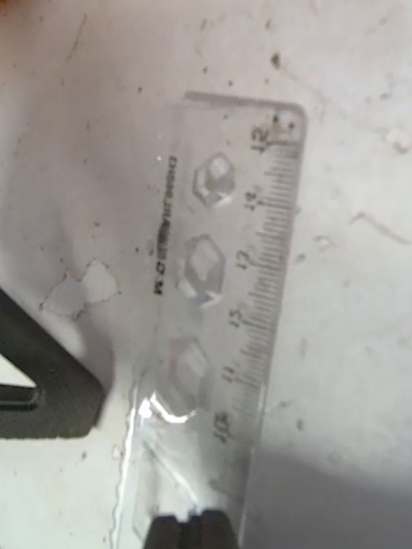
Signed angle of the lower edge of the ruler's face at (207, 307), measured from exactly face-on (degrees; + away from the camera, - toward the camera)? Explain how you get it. Normal (right, down, forward): x=-0.70, y=0.02, z=-0.72
Result: 5
